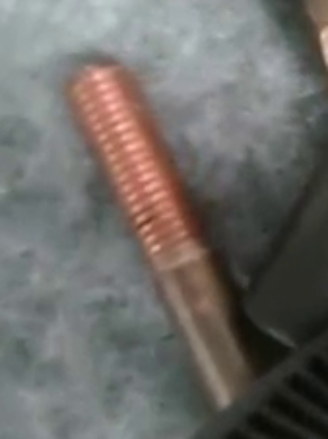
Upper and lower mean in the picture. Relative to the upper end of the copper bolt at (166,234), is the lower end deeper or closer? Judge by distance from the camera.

Closer

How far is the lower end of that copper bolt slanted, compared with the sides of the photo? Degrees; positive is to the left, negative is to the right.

-23

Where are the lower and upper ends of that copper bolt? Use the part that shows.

(237,399) and (91,63)

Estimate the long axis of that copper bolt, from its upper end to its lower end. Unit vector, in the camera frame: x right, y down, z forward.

[0.38, 0.91, -0.17]

